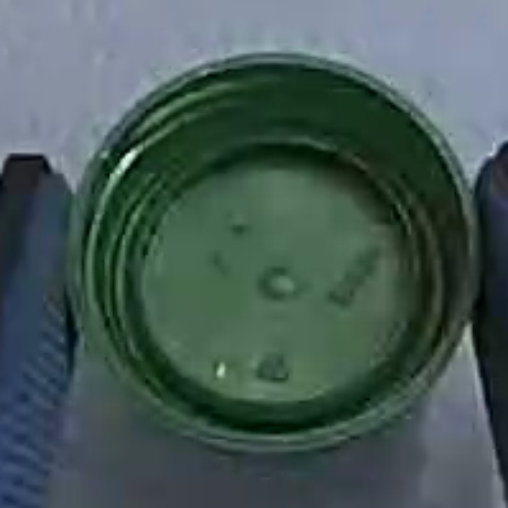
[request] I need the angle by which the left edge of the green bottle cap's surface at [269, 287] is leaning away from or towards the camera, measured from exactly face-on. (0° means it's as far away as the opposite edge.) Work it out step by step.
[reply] Normal (right, down, forward): (-0.11, -0.28, -0.95)
Result: away by 6°
